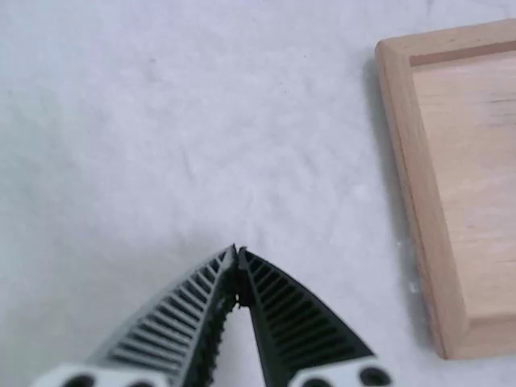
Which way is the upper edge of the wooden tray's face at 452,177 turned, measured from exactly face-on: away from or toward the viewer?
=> Away
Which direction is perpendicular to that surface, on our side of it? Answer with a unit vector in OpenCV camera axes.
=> x=-0.09, y=-0.21, z=-0.97
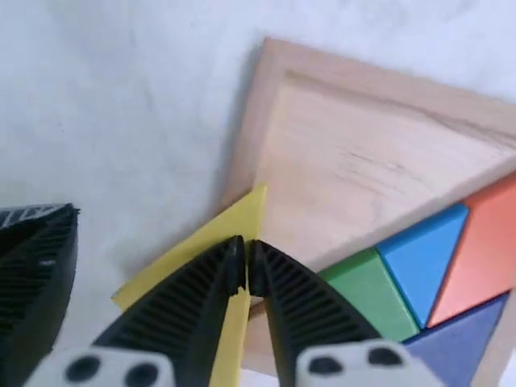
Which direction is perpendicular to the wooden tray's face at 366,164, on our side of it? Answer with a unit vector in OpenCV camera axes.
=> x=-0.03, y=0.17, z=-0.98
